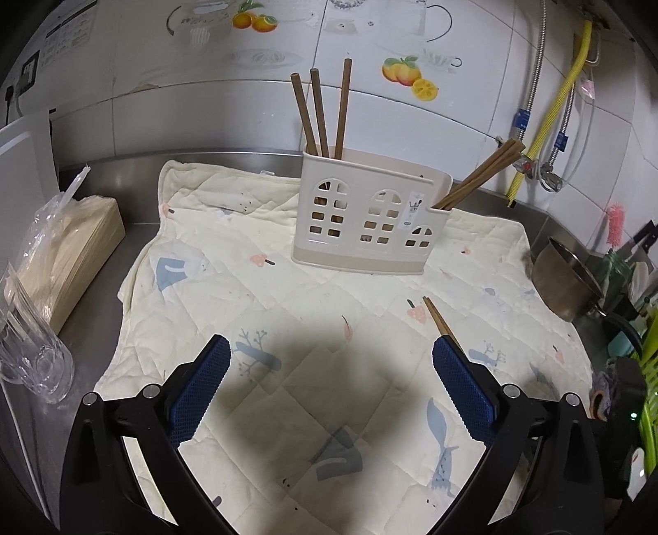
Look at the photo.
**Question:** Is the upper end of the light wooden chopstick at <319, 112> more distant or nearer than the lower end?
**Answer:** Nearer.

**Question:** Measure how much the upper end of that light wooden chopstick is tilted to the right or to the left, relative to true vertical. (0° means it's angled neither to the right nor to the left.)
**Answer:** 16 degrees to the left.

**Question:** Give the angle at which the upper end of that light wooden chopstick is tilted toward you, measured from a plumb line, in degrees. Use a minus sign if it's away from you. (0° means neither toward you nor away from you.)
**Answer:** 22

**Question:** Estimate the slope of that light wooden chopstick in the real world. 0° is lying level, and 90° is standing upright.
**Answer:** 64 degrees.

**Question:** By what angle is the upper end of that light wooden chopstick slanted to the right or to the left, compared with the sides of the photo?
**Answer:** 8 degrees to the left.

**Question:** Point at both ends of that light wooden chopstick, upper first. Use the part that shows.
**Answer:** <313, 68> and <325, 157>

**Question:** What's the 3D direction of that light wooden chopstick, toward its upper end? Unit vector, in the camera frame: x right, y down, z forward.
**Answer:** x=-0.09, y=-0.47, z=-0.88

